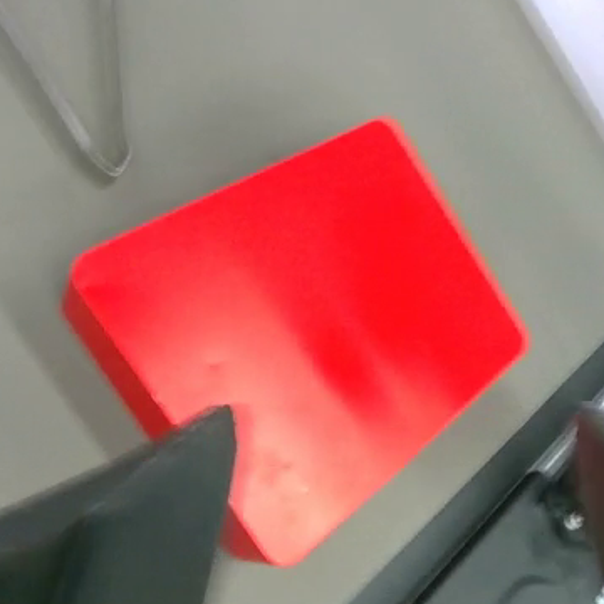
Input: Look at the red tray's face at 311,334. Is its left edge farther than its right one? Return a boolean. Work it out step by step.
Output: Normal (right, down, forward): [0.39, -0.28, -0.88]
Result: false
